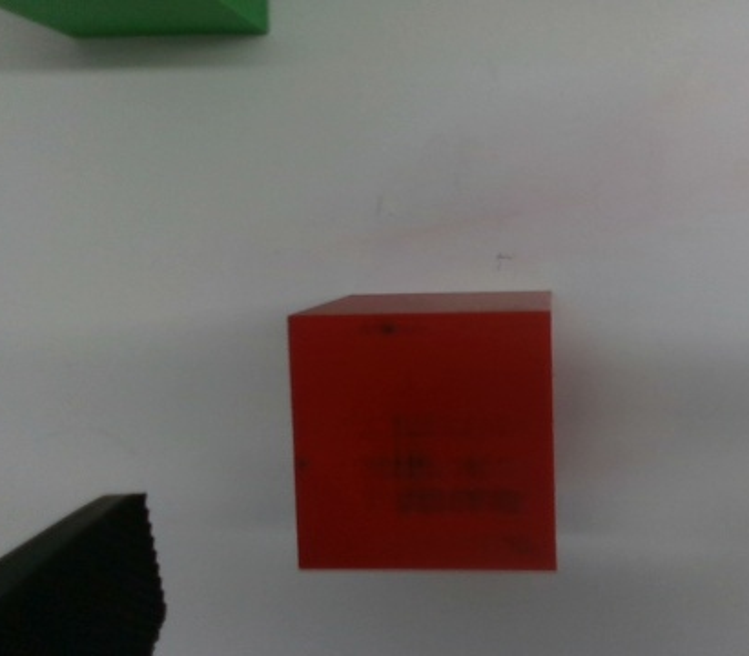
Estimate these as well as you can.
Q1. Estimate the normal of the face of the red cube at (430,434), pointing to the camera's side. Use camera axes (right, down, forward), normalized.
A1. x=-0.19, y=0.11, z=-0.98

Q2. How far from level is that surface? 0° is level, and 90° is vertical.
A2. 0°

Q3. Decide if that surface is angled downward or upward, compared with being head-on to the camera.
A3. Down

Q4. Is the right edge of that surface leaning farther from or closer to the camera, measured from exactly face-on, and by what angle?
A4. Closer by 7°

